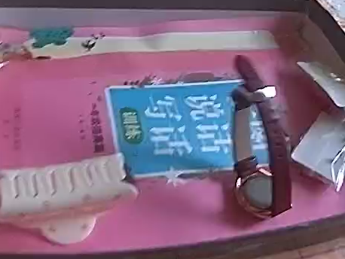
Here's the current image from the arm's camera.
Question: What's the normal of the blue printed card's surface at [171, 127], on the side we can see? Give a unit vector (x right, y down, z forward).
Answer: (0.17, -0.65, -0.74)

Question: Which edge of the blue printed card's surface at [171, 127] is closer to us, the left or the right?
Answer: Left.

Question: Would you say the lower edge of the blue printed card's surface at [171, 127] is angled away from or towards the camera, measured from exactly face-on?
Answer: Towards.

